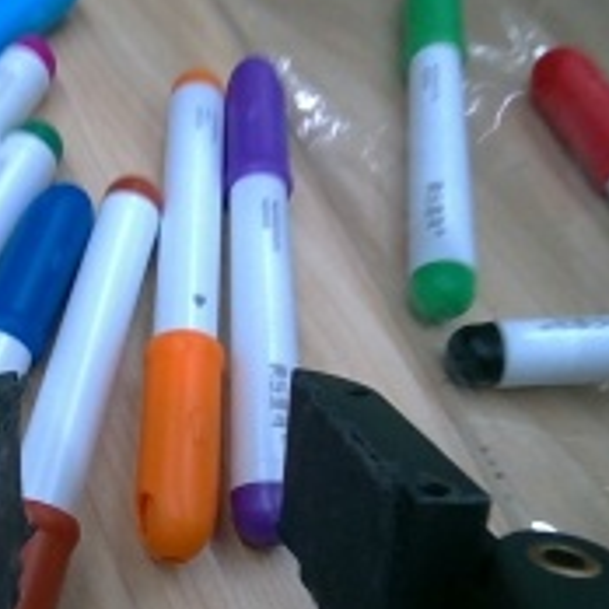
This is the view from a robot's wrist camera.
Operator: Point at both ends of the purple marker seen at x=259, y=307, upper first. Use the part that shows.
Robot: x=257, y=57 and x=260, y=544
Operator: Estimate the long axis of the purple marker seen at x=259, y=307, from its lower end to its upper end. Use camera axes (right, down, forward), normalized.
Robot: [-0.04, -0.83, 0.55]
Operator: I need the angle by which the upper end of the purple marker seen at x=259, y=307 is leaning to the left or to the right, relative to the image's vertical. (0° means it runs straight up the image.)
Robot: 0 deg.
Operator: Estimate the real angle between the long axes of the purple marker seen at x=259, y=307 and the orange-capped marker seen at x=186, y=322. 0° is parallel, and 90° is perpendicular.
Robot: 1 deg.
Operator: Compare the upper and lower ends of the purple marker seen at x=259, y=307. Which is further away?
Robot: The upper end.
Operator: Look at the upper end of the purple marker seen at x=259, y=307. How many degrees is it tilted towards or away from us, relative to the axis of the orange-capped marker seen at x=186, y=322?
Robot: 1 deg towards us.
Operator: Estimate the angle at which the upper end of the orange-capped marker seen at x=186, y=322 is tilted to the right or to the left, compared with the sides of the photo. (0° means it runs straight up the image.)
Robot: 3 deg to the right.
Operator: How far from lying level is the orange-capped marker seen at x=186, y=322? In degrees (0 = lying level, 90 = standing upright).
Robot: 1 deg.
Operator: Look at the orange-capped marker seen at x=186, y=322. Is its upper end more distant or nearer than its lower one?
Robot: More distant.
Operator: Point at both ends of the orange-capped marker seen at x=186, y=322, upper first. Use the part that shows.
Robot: x=198, y=71 and x=174, y=562
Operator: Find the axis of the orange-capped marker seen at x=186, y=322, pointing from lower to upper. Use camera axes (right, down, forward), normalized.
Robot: [-0.04, -0.83, 0.56]
